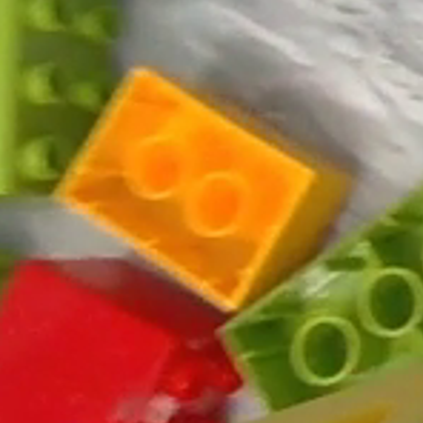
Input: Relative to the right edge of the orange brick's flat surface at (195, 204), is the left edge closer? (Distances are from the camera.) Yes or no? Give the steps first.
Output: Normal (right, down, forward): x=-0.52, y=-0.06, z=-0.85
Result: No.
